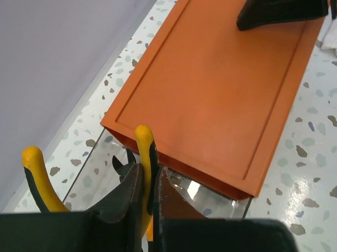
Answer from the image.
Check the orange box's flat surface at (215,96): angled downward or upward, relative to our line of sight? upward
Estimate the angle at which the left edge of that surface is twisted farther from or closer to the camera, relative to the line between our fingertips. 9 deg farther from the camera
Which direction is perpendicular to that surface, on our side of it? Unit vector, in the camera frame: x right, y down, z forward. x=-0.12, y=-0.38, z=-0.92
